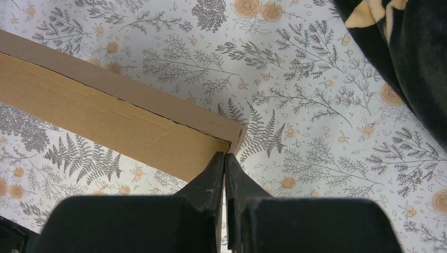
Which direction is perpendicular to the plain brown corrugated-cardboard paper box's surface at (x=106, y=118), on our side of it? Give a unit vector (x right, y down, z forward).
[-0.21, 0.19, -0.96]

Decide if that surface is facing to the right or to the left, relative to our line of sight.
Left.

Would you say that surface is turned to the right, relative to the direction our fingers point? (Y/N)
N

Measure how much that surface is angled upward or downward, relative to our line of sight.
Down by 12°.

